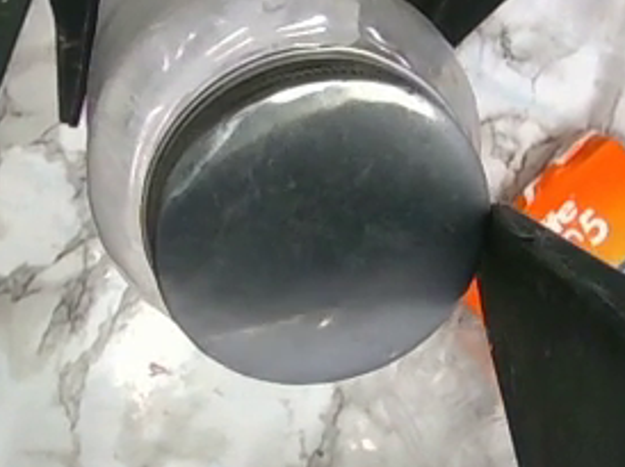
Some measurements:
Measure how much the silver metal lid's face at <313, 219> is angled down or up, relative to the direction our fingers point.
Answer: Up by 32°.
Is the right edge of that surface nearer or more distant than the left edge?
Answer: More distant.
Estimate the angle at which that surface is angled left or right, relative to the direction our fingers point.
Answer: Right by 9°.
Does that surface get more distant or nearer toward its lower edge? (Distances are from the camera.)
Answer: More distant.
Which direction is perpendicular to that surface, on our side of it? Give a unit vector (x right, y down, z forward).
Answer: (0.19, 0.43, -0.88)
